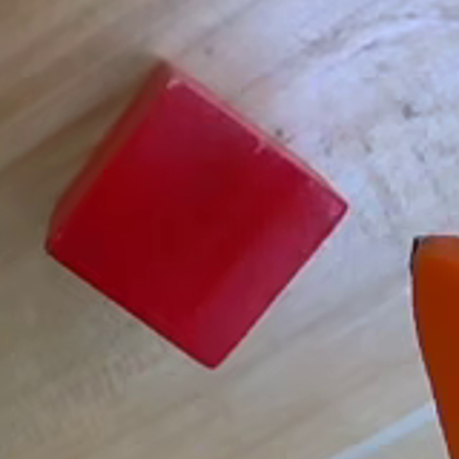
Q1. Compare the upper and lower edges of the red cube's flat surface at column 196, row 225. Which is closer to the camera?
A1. upper

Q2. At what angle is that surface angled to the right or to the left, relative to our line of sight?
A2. right by 5°

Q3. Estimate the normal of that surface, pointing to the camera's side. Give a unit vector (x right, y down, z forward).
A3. x=0.11, y=0.23, z=-0.97

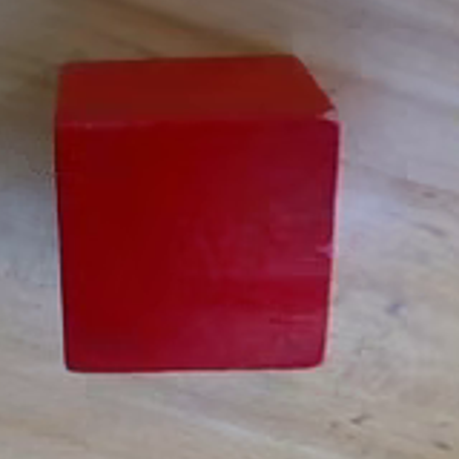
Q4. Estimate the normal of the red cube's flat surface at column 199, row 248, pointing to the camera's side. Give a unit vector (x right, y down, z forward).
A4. x=0.11, y=0.36, z=-0.92

